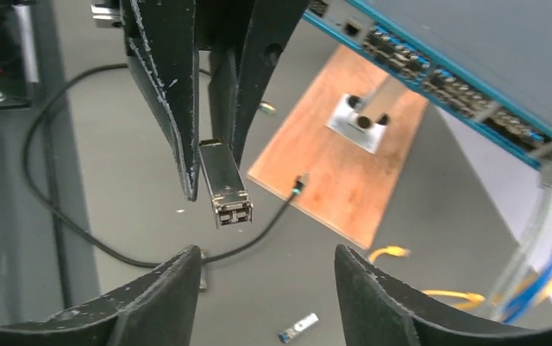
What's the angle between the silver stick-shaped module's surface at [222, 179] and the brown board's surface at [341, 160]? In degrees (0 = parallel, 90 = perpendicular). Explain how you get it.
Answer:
Normal (right, down, forward): x=-0.05, y=-0.80, z=-0.60
Other normal: x=0.26, y=-0.50, z=-0.83
Result: 28 deg
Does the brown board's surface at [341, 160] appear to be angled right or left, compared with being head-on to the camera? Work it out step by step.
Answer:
Normal (right, down, forward): x=0.26, y=-0.50, z=-0.83
Result: right
